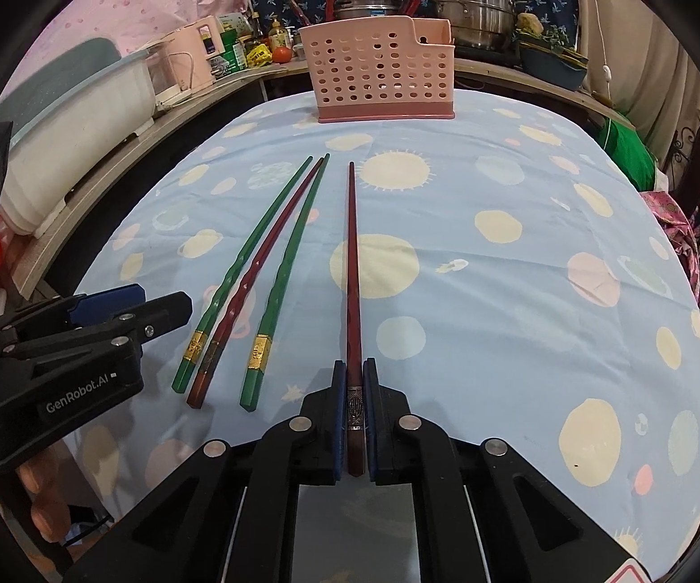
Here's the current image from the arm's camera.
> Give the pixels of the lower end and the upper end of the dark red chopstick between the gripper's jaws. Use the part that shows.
[356, 476] and [351, 162]
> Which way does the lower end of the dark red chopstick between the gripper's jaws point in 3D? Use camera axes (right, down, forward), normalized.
[0.01, 0.78, -0.63]
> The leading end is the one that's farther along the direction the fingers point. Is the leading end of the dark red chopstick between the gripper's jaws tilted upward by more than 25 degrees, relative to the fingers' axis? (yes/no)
yes
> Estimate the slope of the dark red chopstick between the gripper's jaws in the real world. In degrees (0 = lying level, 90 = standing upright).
4 degrees
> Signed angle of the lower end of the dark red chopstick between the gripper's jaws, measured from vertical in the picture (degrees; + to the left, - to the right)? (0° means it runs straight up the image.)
-1
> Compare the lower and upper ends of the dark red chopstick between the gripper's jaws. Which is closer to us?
the lower end
